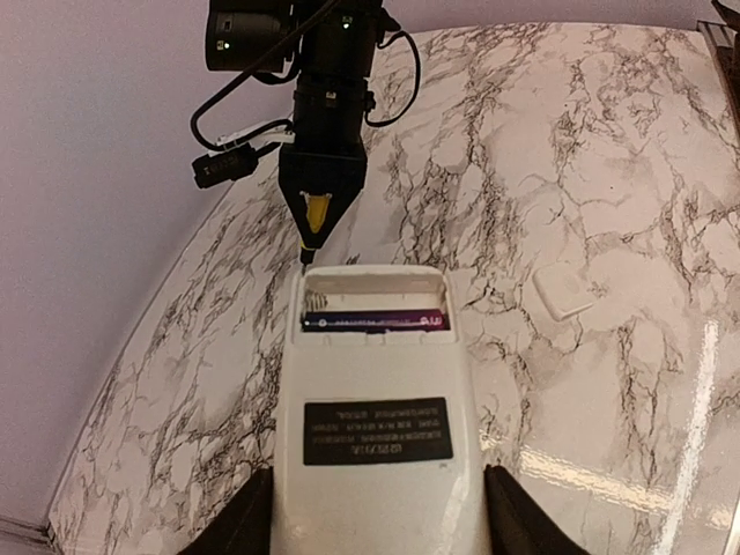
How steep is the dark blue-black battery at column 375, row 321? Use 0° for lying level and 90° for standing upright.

28 degrees.

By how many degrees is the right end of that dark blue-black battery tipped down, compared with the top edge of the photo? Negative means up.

-1

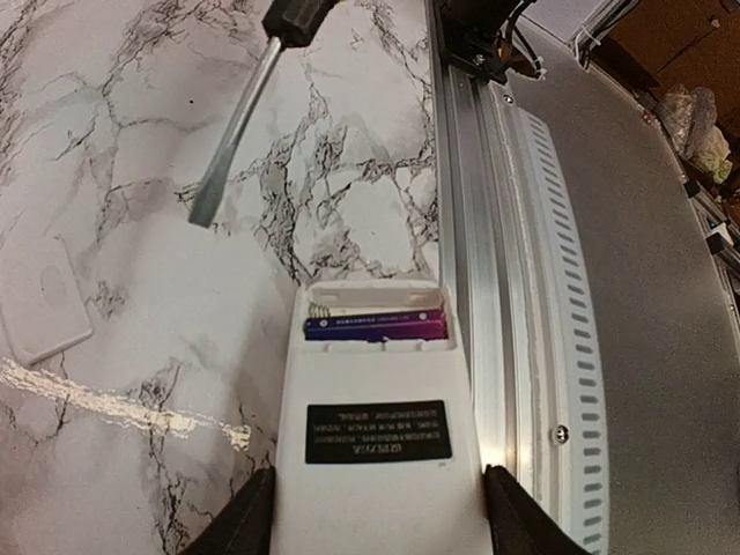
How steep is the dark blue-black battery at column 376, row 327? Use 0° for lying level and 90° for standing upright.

25 degrees.

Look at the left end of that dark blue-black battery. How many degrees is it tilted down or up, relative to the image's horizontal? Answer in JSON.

{"direction": "down", "degrees": 2}

